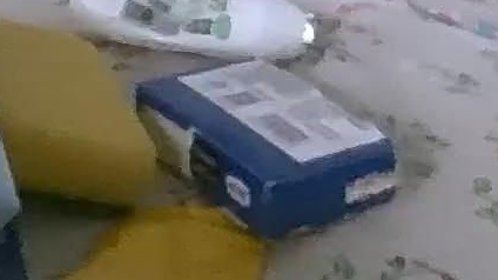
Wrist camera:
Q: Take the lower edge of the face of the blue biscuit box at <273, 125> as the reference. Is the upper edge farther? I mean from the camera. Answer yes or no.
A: Yes.
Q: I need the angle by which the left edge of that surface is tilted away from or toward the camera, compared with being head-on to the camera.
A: 4 degrees toward.
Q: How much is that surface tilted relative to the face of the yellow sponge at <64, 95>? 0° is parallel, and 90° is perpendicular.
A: 29 degrees.
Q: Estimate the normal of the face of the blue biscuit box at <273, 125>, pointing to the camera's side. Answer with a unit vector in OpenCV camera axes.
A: x=0.02, y=-0.87, z=-0.50
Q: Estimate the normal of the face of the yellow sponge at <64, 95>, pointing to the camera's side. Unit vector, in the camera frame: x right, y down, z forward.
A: x=0.49, y=-0.78, z=-0.38
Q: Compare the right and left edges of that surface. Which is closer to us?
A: Left.
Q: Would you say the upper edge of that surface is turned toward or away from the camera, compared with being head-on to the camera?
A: Away.
